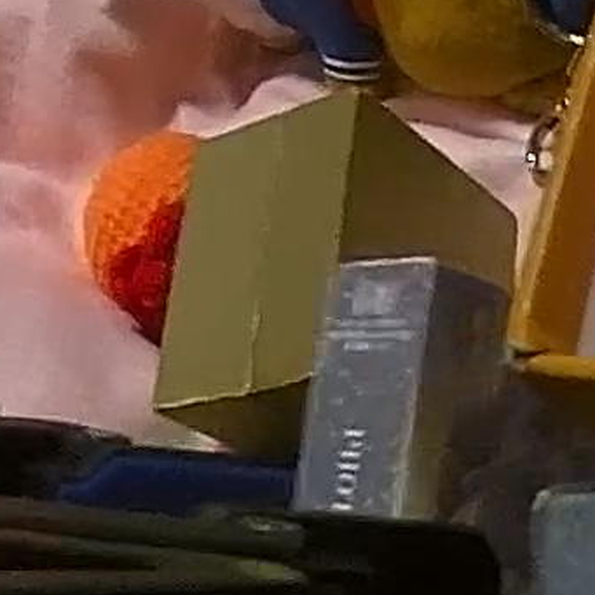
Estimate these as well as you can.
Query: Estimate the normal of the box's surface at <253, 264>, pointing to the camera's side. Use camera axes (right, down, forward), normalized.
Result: x=-0.60, y=-0.37, z=-0.71
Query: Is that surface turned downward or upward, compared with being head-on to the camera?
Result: Up
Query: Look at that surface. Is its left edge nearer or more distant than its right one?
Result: More distant
